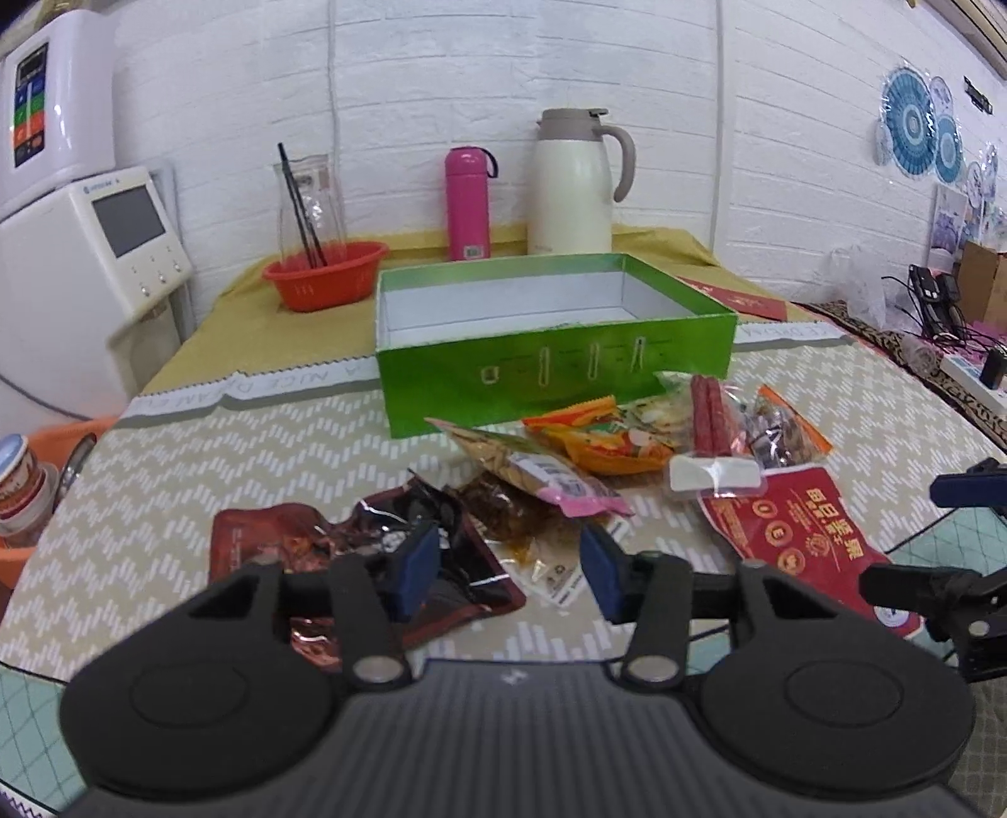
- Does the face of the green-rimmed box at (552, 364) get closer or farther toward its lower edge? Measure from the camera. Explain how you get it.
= Normal (right, down, forward): x=0.23, y=0.51, z=-0.83
Result: Farther.
